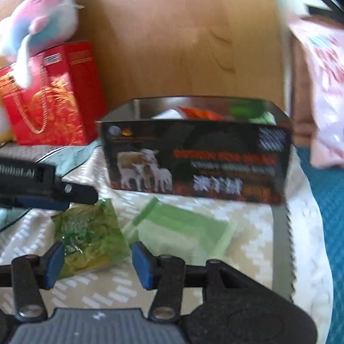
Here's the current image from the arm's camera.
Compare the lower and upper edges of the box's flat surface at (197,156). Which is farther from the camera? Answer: the lower edge
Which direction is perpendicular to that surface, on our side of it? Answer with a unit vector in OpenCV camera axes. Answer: (-0.20, 0.46, -0.86)
